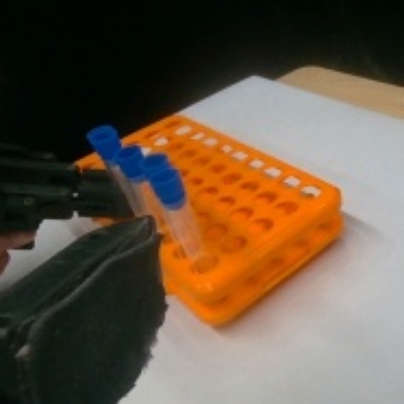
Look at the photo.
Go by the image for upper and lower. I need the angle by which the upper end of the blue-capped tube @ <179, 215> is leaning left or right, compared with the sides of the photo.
22 deg left.
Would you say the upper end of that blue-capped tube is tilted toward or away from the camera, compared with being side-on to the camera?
Toward the camera.
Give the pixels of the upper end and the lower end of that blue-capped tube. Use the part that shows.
<160, 168> and <197, 260>
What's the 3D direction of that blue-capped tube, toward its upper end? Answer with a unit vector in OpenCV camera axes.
[-0.25, -0.75, -0.60]
